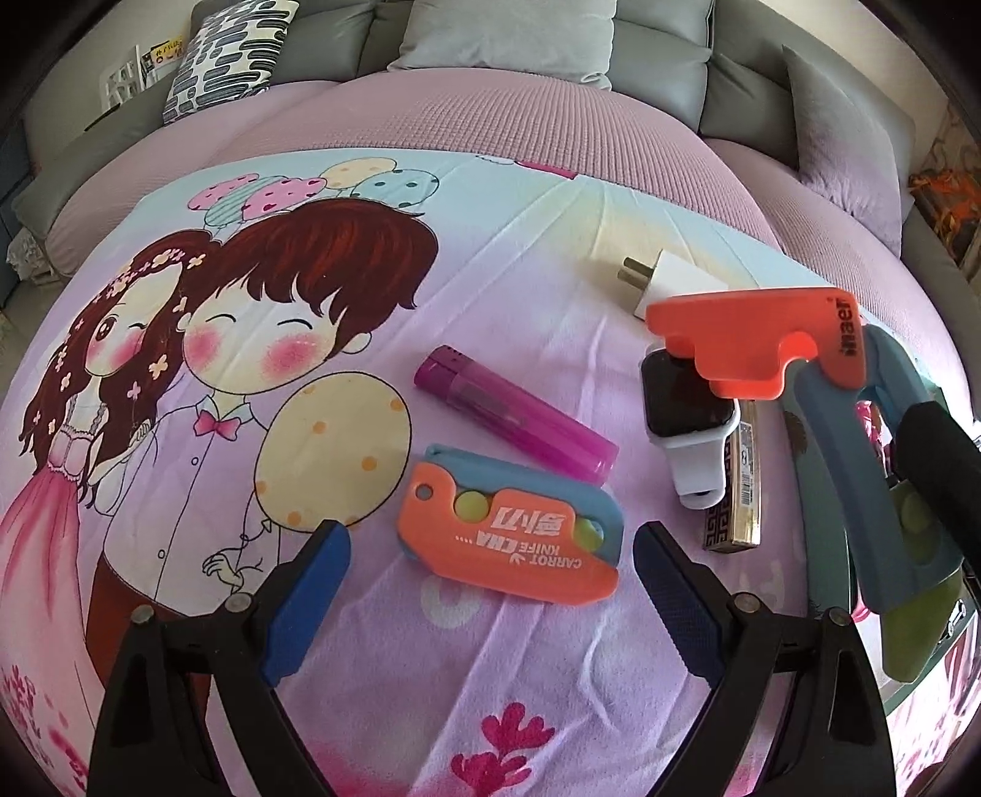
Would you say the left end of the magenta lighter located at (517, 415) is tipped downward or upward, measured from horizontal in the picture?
Up
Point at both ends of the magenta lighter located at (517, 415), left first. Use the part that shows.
(422, 360) and (610, 472)
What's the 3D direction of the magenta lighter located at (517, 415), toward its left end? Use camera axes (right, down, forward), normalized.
x=-0.85, y=-0.51, z=0.12
